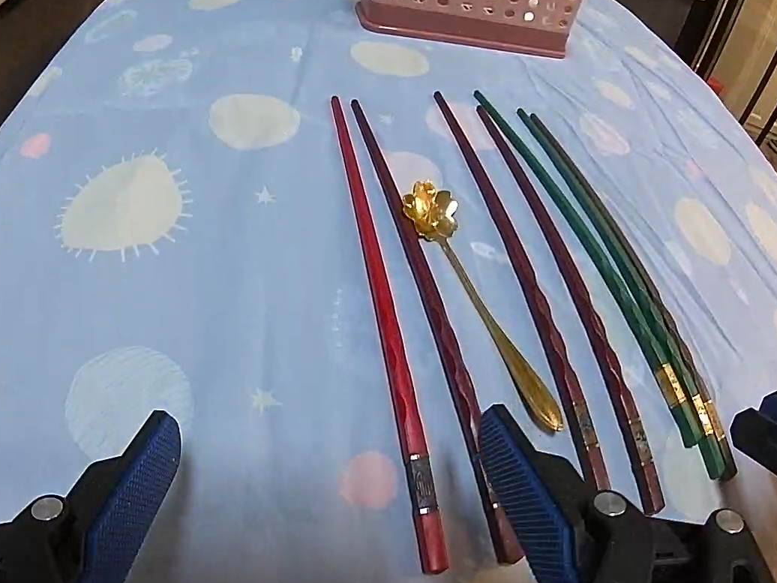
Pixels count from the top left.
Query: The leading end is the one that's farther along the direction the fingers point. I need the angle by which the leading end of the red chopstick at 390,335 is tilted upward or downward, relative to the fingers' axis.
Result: 41 degrees upward
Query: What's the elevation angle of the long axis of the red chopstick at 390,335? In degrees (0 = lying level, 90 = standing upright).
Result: 0 degrees
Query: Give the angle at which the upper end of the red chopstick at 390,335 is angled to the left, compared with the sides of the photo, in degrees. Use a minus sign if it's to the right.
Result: 12
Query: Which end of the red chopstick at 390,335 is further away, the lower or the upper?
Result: The upper end
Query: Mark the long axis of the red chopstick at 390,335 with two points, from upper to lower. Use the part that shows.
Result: 333,96 and 437,573
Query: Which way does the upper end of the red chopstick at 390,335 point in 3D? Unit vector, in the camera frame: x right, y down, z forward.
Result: (-0.20, -0.83, 0.52)
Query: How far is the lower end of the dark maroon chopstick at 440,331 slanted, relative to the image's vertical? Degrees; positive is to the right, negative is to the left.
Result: 18
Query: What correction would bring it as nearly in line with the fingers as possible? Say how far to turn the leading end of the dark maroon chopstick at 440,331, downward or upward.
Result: Turn it 41 degrees downward
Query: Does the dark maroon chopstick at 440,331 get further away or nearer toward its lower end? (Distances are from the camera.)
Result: Nearer
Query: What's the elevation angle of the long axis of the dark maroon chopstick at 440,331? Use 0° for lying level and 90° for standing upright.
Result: 0 degrees
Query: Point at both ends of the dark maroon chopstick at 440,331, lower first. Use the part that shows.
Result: 507,565 and 354,100
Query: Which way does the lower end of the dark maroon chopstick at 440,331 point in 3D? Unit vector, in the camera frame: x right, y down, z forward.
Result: (0.24, 0.83, -0.51)
